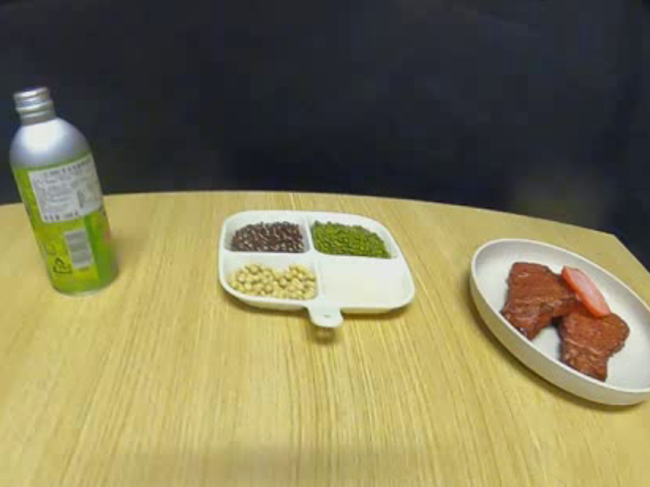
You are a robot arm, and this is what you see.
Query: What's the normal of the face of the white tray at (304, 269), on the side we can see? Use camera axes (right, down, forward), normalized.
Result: [0.04, -0.87, -0.49]
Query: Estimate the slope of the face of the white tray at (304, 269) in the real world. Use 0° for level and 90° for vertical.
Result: 2 degrees
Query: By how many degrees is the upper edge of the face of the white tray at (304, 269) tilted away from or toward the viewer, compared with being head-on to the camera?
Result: 57 degrees away
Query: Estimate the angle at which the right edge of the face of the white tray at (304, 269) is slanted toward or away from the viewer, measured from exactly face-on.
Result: 3 degrees away
